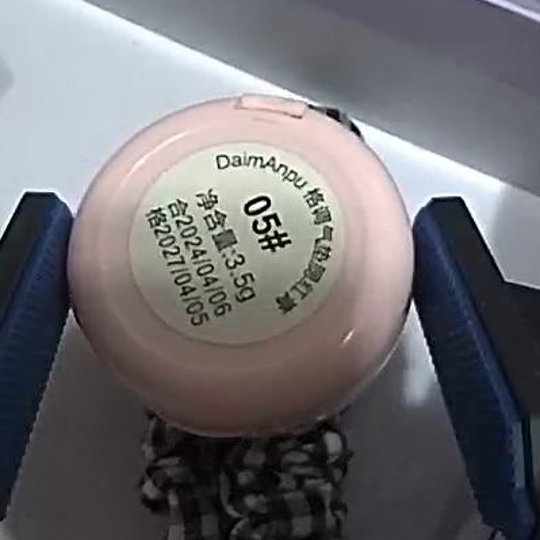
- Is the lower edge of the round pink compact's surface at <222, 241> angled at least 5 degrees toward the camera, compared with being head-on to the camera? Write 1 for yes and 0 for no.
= 1
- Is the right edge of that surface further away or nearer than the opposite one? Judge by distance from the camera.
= Nearer
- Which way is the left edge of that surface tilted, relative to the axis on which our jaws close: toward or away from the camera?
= Away
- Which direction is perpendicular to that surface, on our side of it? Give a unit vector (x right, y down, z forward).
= [-0.12, -0.28, -0.95]
